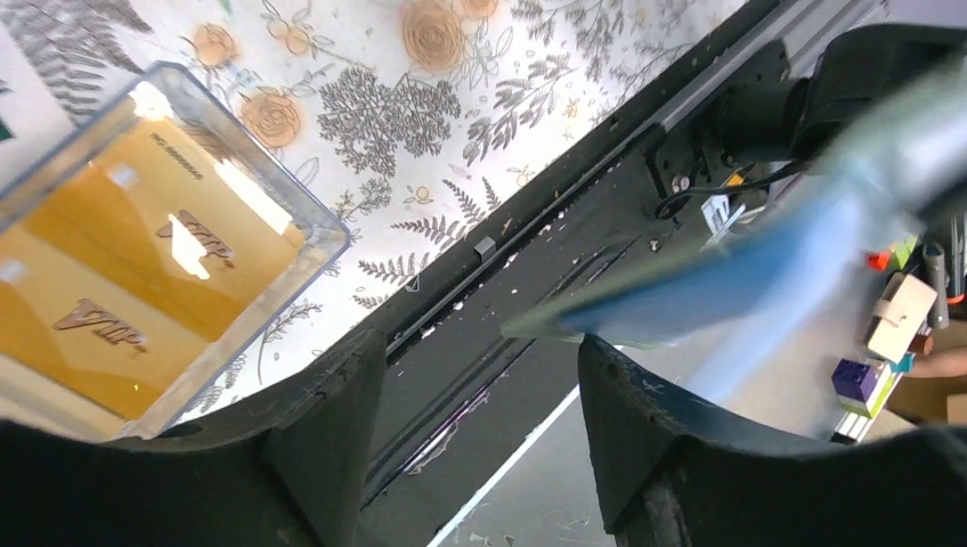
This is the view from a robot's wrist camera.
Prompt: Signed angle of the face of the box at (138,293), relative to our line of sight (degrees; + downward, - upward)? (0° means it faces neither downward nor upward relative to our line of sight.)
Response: 9

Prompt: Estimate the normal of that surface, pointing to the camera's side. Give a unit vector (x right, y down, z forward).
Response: [0.52, 0.13, -0.84]

